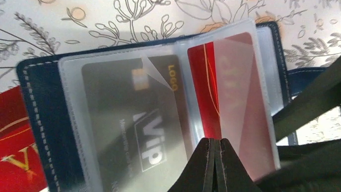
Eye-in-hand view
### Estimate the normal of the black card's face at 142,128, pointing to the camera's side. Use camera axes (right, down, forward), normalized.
x=0.45, y=0.08, z=-0.89

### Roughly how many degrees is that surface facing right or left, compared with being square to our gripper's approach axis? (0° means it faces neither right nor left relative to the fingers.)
Right by 42°

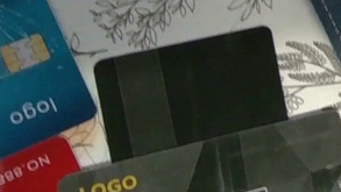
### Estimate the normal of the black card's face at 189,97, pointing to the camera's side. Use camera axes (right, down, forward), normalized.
x=-0.16, y=0.19, z=-0.97

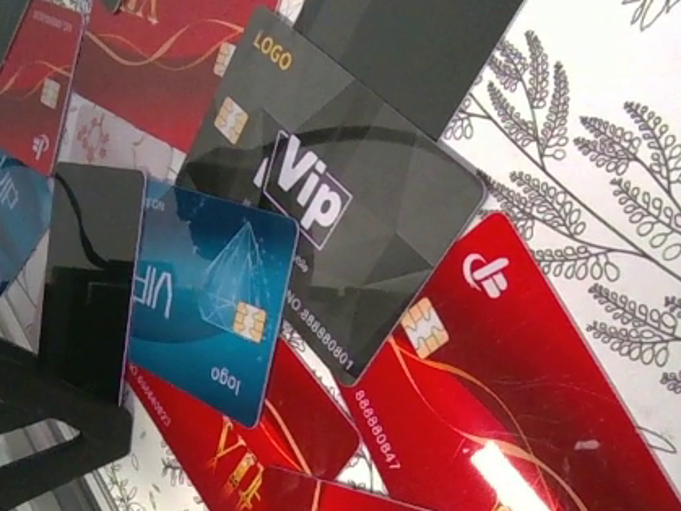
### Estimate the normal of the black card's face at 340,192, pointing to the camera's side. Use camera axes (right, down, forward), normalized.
x=-0.63, y=-0.12, z=-0.76

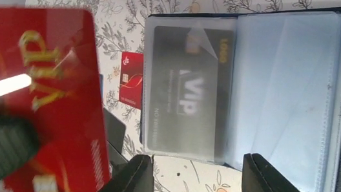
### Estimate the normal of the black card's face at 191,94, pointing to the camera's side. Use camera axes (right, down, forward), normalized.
x=-0.31, y=0.12, z=-0.94

